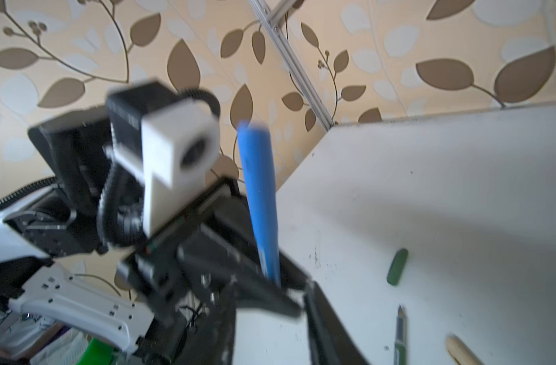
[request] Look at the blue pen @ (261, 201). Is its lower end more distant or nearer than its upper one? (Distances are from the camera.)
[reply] more distant
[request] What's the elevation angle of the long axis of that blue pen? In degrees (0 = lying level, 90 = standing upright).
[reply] 57°
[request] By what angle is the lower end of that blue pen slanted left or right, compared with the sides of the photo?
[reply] 7° right
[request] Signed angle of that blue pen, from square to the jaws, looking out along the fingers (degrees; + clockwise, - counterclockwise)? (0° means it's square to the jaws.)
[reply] -4
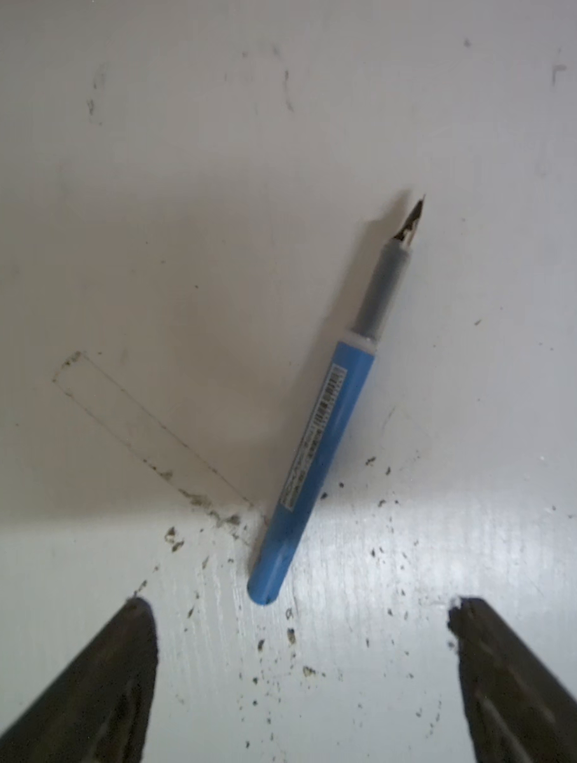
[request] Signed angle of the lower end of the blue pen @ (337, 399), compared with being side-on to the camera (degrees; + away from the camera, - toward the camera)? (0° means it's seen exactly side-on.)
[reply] 5
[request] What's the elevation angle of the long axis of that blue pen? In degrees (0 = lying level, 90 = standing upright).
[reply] 2°
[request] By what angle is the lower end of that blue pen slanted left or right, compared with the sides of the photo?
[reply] 22° left
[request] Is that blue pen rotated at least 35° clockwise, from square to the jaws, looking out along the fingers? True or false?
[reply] false
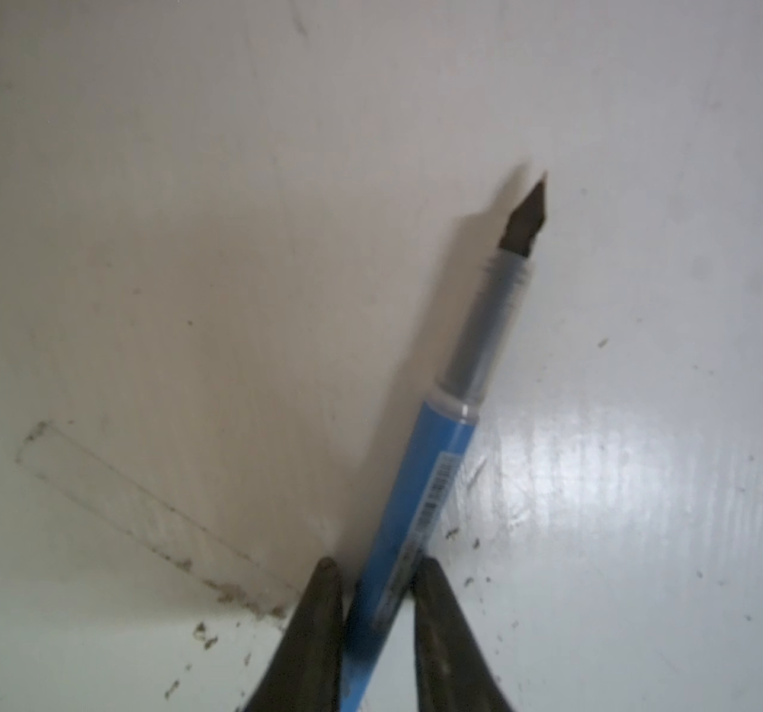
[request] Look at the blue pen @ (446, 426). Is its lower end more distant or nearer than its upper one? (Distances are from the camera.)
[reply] more distant
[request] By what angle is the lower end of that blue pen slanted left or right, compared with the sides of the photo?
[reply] 22° left
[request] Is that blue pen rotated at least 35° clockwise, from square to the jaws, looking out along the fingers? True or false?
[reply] false
